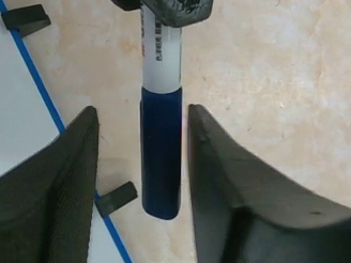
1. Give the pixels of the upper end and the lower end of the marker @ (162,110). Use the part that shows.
(161,6) and (162,218)
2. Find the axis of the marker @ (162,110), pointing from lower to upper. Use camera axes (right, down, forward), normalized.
(0.01, -0.82, -0.57)
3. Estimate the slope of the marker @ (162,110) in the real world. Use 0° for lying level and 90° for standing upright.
26°
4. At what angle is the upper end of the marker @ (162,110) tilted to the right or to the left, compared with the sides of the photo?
0°
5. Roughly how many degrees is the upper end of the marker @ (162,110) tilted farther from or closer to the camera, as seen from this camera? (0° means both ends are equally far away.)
closer by 34°
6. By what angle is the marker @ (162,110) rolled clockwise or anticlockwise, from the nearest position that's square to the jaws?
anticlockwise by 2°
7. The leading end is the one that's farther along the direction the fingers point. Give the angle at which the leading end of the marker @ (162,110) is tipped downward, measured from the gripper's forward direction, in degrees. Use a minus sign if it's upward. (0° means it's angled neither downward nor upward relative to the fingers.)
-66
